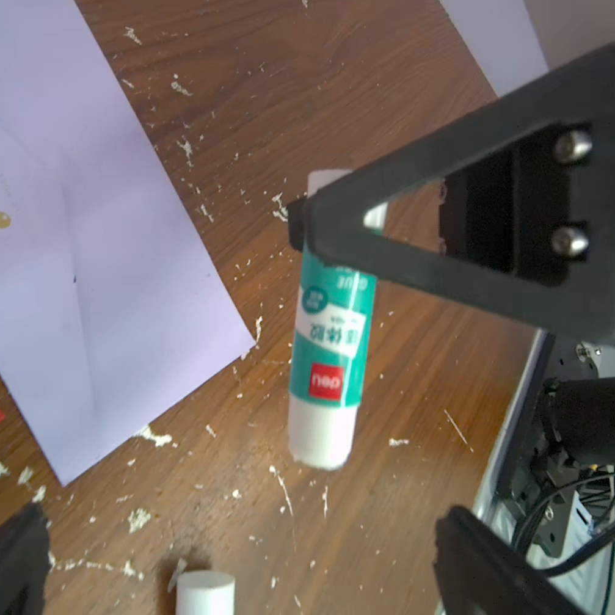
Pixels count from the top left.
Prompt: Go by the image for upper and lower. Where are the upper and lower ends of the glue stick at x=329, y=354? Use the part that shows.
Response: x=340, y=248 and x=317, y=467

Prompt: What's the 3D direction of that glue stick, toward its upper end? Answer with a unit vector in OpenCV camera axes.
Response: [0.10, -0.96, -0.28]

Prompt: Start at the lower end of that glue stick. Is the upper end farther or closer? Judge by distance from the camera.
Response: Closer

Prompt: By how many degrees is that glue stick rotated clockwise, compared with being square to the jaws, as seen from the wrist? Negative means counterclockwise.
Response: 4

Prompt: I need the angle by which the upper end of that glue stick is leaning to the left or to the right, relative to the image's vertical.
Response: 6° right

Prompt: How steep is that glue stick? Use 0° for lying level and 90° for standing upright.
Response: 28°

